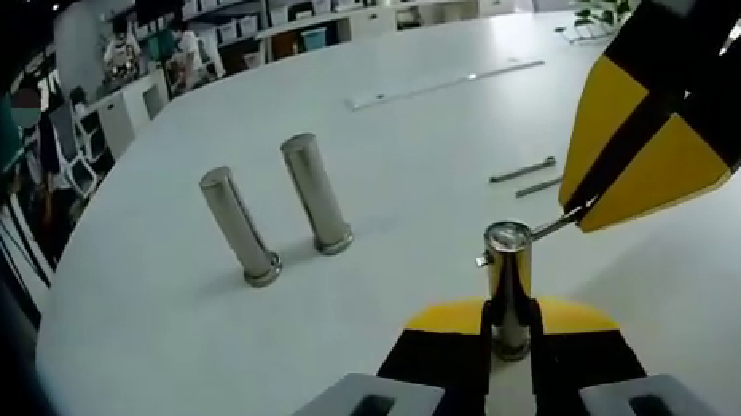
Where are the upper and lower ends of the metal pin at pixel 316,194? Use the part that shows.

296,135 and 340,251

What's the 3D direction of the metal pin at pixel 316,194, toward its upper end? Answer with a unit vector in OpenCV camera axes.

(-0.25, -0.80, -0.55)

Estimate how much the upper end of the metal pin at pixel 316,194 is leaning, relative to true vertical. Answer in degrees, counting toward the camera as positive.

-2

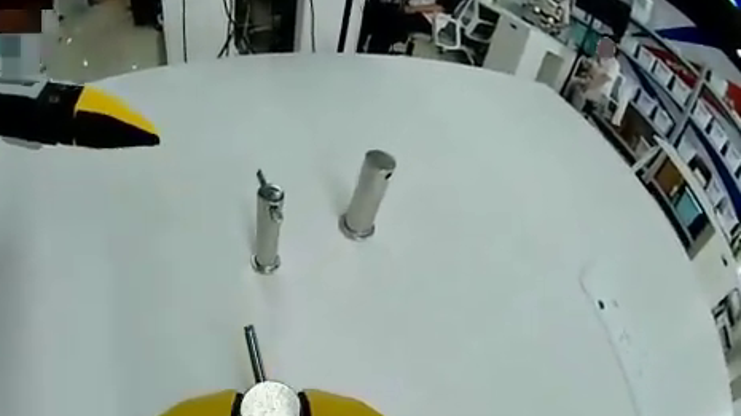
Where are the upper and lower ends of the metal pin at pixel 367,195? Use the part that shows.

383,151 and 351,239

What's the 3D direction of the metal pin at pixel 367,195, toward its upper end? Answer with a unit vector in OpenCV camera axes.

(0.28, -0.70, -0.66)

